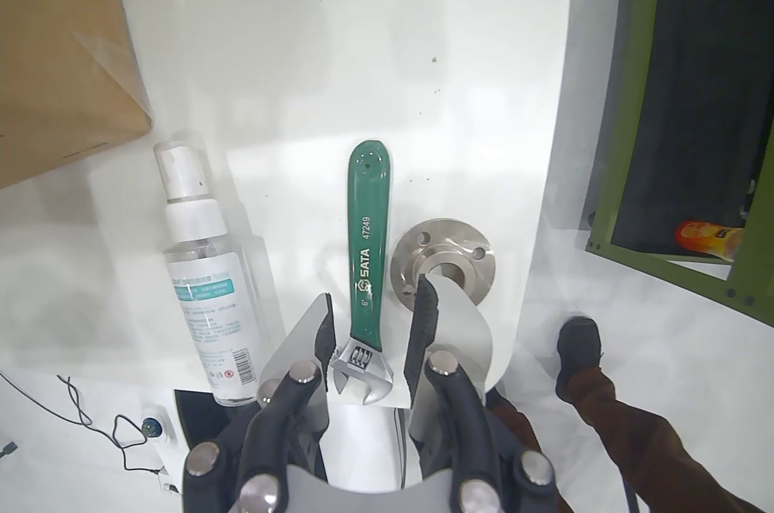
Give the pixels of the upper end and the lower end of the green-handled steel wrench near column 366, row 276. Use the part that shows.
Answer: column 371, row 140 and column 360, row 403
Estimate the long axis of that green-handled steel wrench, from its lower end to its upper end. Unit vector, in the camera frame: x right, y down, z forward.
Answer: x=0.06, y=-0.97, z=-0.22
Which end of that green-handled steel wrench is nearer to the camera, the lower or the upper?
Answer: the upper end
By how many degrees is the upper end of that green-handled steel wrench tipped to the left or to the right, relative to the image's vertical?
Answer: 2° to the right
